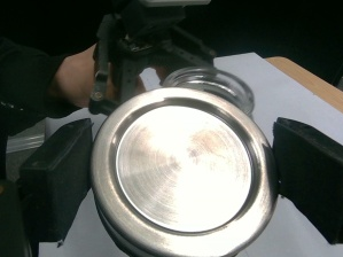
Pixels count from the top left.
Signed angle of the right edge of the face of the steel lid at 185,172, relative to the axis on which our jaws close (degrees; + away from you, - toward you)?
2
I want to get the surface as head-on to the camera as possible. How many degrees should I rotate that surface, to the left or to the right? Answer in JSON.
{"turn": "left", "degrees": 8}
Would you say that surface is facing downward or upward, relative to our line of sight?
Up
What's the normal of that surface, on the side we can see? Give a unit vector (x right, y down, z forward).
(0.09, -0.47, -0.88)
